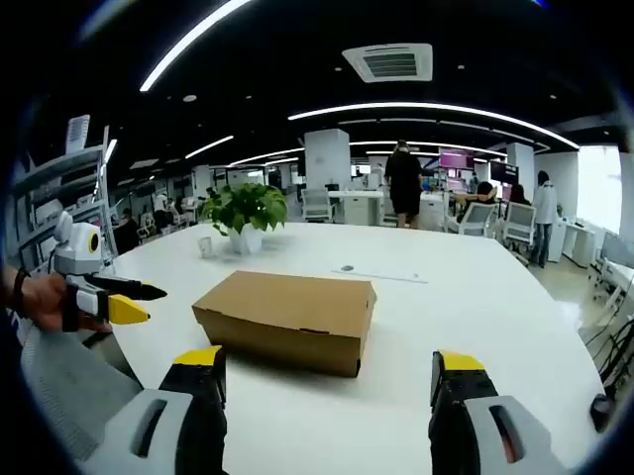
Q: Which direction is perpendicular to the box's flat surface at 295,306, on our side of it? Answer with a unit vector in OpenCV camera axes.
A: x=-0.06, y=-0.96, z=-0.27
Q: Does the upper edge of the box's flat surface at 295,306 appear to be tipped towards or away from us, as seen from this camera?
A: Away from us
